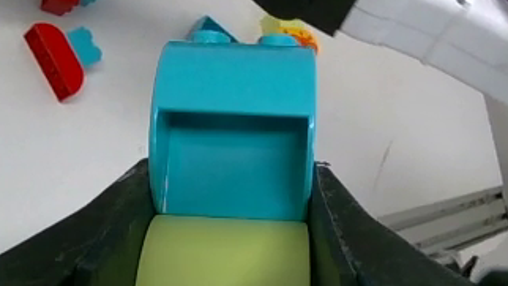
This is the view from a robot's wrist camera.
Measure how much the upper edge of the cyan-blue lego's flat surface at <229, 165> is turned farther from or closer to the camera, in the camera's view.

Closer to the camera by 3 degrees.

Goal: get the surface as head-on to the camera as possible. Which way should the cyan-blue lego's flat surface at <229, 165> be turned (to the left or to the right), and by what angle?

Turn it to the right by 5 degrees.

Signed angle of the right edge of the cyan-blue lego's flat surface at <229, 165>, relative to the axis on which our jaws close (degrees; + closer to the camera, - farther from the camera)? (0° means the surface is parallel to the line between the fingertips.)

3

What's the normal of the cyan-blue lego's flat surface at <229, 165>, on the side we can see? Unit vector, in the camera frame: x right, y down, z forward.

x=-0.06, y=0.02, z=-1.00

